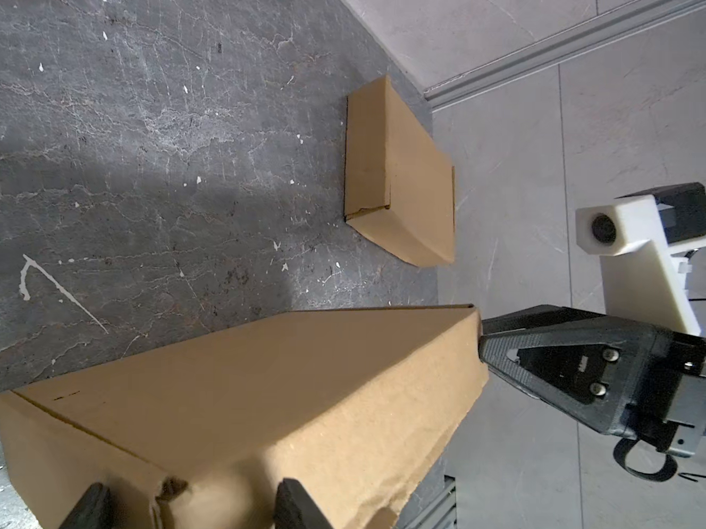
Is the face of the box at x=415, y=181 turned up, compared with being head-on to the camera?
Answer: Yes.
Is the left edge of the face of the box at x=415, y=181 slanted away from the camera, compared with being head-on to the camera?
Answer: No.
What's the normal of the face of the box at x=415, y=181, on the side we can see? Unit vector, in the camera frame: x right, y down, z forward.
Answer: x=0.90, y=-0.10, z=-0.42
